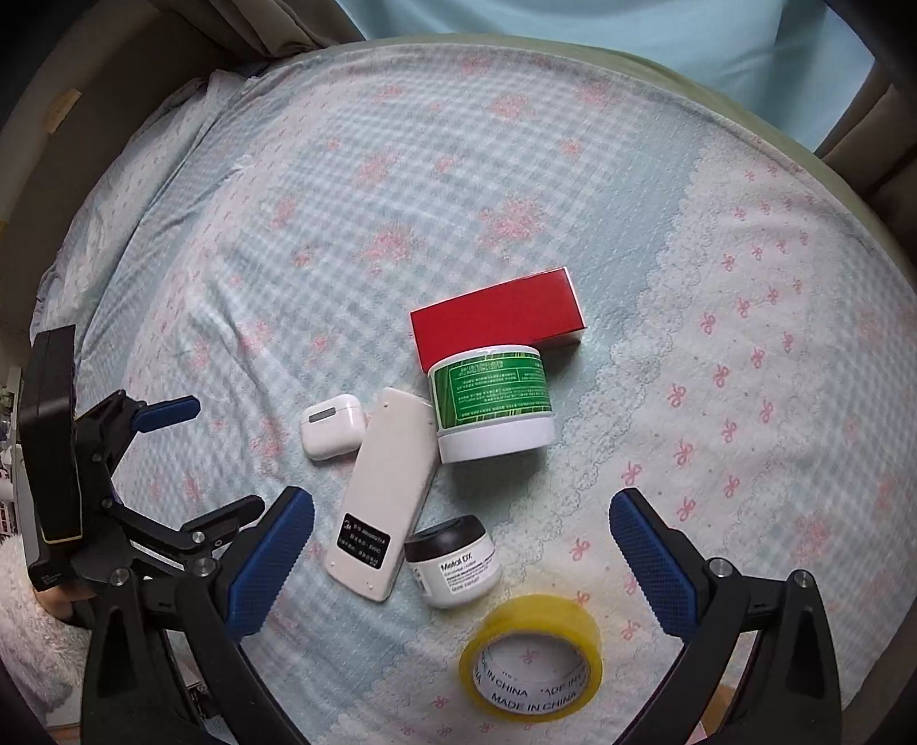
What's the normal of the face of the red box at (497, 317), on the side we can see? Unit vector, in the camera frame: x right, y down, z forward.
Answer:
(-0.25, -0.14, -0.96)
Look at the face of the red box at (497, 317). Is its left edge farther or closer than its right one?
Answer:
Farther.
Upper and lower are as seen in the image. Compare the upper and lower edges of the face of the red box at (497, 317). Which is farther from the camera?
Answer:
The upper edge.
